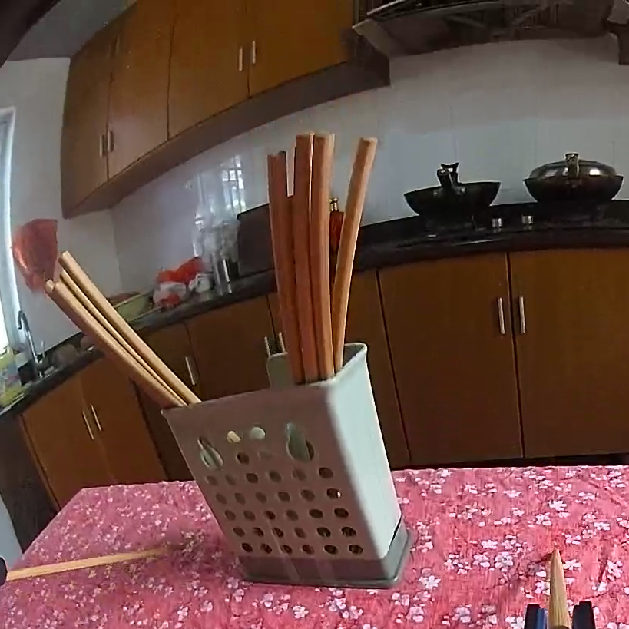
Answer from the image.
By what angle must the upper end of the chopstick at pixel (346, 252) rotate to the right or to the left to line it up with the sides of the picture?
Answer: Turn it 8 deg left.
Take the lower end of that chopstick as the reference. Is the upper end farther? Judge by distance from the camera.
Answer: No.
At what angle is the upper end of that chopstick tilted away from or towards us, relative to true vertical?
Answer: 26 deg towards.
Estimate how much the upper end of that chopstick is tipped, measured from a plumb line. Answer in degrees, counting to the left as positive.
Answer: -15
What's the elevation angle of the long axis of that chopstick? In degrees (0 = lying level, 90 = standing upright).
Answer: 61 deg.
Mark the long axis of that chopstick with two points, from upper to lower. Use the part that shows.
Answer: (369, 137) and (334, 370)
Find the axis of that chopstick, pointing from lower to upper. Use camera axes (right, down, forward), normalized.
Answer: (0.01, -0.83, -0.55)
